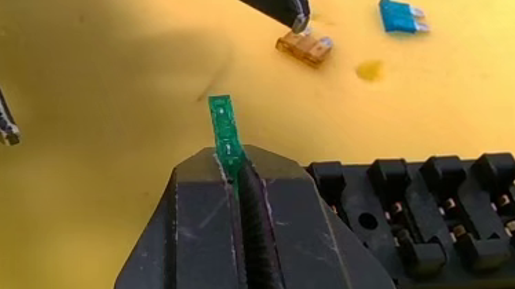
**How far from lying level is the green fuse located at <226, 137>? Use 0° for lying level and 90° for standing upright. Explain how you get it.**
Ends: upper <218, 95>; lower <235, 180>
Axis, lower to upper (right, down, forward): [-0.17, -0.71, 0.69]
Up: [0.16, -0.60, -0.78]
Result: 8°

